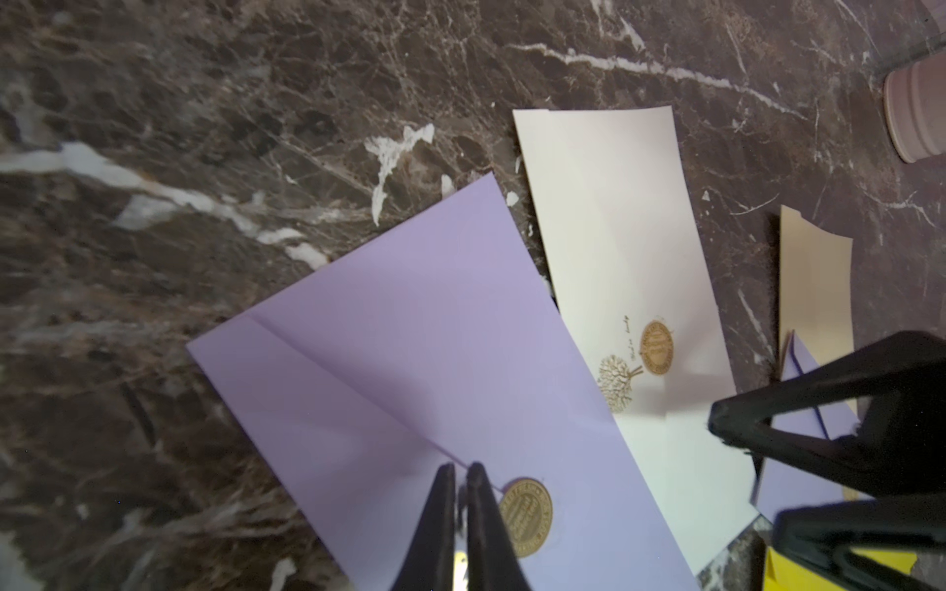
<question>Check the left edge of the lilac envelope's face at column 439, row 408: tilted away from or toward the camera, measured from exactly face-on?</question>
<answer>toward the camera</answer>
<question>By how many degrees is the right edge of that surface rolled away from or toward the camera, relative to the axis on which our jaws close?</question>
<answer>24° away from the camera</answer>
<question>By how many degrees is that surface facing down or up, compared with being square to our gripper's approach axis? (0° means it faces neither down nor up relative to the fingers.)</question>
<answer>32° up</answer>
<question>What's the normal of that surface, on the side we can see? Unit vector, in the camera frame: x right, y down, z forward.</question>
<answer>x=0.43, y=-0.08, z=-0.90</answer>
